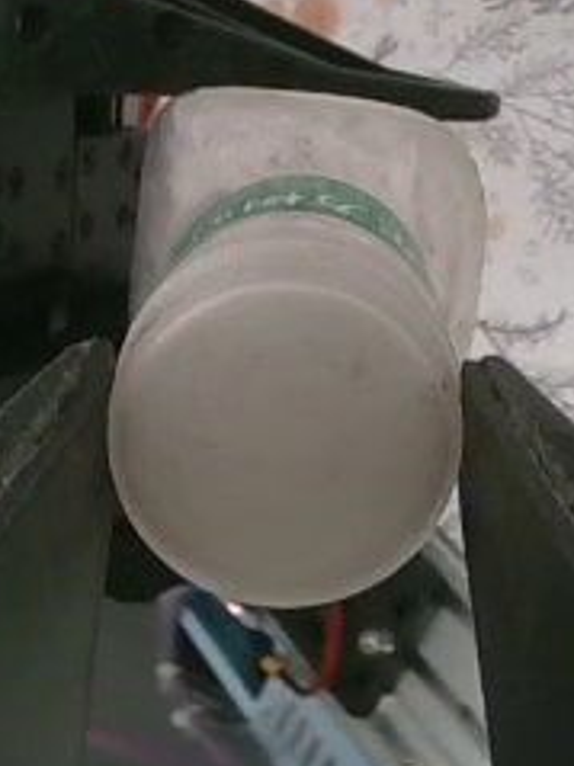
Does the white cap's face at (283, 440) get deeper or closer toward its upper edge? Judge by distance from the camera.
closer
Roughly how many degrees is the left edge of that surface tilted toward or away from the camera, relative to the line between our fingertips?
toward by 1°
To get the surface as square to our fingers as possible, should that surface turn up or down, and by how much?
turn it down by 32°
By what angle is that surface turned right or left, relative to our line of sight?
0°
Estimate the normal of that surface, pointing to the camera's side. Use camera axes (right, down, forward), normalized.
x=0.00, y=0.43, z=-0.90
